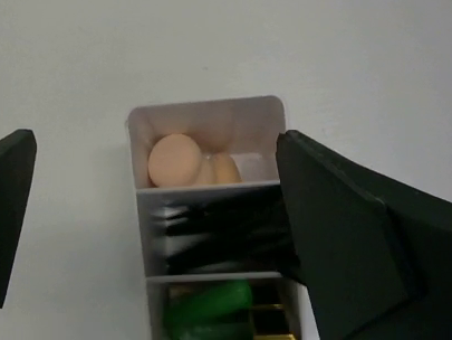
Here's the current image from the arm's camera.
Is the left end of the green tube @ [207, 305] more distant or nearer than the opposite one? more distant
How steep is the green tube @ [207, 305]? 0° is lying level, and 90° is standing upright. 13 degrees
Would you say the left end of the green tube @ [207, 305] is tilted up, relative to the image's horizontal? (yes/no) no
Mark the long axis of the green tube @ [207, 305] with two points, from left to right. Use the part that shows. [163, 319] and [251, 291]
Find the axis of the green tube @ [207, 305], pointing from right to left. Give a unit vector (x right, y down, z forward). [-0.92, 0.37, 0.16]
